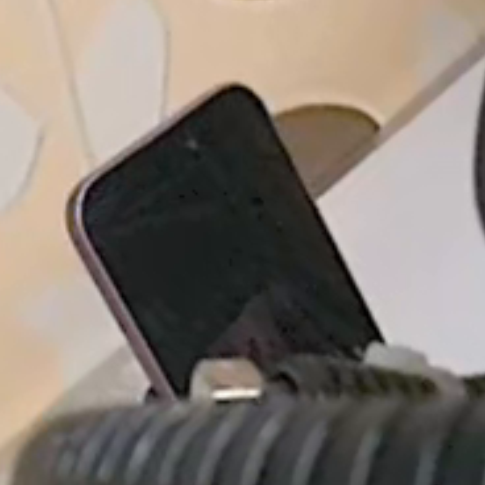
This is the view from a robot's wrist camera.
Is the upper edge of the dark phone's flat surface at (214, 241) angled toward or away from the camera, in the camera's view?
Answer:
away
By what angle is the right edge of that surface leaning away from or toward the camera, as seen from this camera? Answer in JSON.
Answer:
{"direction": "away", "degrees": 31}
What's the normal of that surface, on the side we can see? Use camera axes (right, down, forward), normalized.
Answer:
[0.53, -0.15, -0.84]
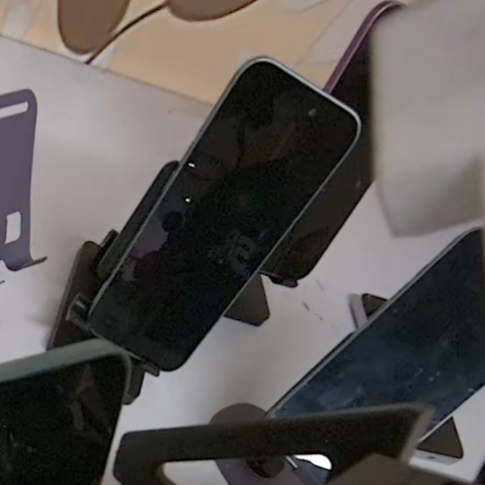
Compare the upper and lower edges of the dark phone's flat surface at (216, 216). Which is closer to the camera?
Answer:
upper
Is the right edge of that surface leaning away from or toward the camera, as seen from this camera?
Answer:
away
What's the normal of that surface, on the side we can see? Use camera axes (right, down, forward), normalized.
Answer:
[0.16, 0.33, -0.93]
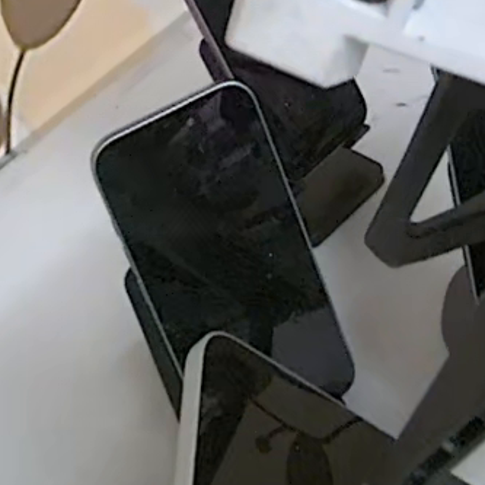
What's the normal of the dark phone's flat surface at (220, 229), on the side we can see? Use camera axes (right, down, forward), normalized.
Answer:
[0.27, 0.33, -0.90]
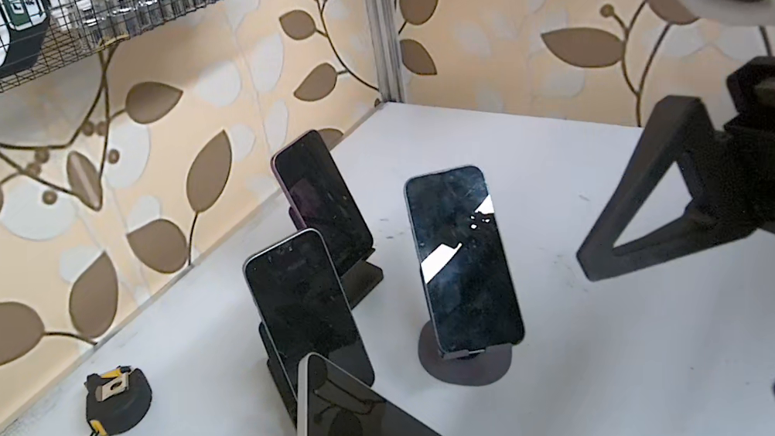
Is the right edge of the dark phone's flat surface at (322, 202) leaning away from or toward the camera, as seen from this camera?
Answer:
away
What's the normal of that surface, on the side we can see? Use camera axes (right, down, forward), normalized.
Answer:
[0.66, -0.04, -0.75]
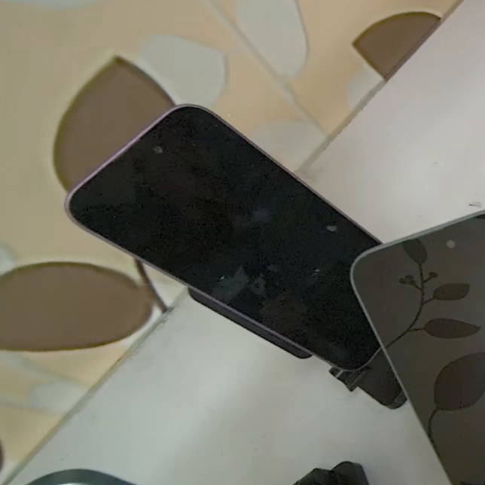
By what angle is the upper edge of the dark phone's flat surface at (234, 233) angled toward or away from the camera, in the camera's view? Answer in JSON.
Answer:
{"direction": "toward", "degrees": 7}
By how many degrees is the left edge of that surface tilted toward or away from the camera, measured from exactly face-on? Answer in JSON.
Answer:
{"direction": "toward", "degrees": 6}
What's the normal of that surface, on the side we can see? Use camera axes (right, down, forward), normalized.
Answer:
[0.11, 0.13, -0.99]
